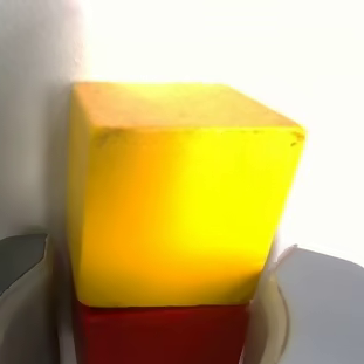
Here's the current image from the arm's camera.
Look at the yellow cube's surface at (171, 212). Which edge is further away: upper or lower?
lower
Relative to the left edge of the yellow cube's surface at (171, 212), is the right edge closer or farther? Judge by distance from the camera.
farther
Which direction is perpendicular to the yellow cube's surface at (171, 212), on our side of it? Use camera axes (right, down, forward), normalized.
x=0.21, y=0.36, z=-0.91
